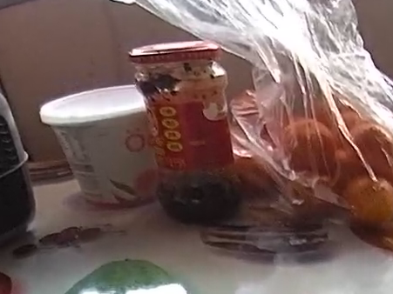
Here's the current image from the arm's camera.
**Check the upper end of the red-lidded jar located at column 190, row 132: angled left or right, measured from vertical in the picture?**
Left

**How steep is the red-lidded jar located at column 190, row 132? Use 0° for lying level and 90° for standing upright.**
89 deg

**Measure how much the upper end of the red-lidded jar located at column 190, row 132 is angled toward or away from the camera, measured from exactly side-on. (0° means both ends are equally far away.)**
Toward the camera by 15 deg

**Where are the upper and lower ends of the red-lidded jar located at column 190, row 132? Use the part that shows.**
column 172, row 42 and column 203, row 223

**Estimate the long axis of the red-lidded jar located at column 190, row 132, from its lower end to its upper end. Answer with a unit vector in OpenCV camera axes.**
[-0.11, -0.95, -0.28]

